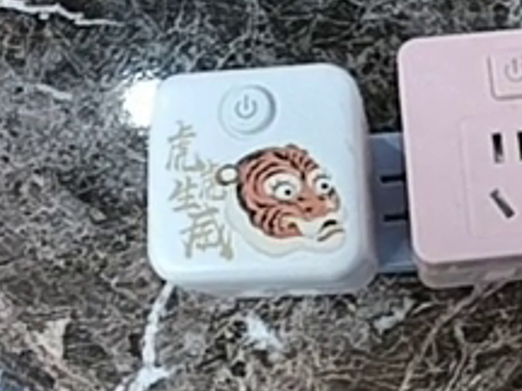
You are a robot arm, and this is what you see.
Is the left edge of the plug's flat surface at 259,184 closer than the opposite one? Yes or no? No.
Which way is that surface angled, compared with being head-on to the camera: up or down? Up.
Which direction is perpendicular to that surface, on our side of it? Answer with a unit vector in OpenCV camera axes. (-0.19, -0.19, -0.96)
